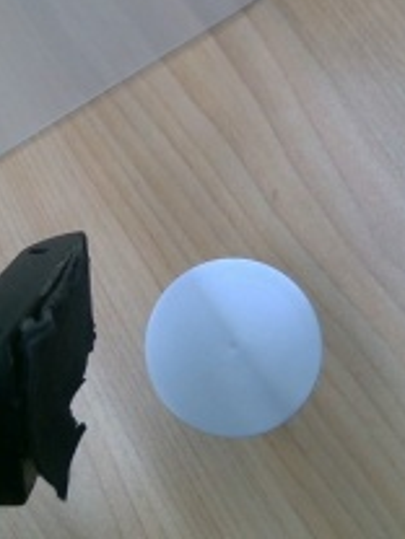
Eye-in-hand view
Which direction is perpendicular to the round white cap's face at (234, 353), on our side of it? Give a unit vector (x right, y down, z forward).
x=-0.04, y=-0.08, z=-1.00
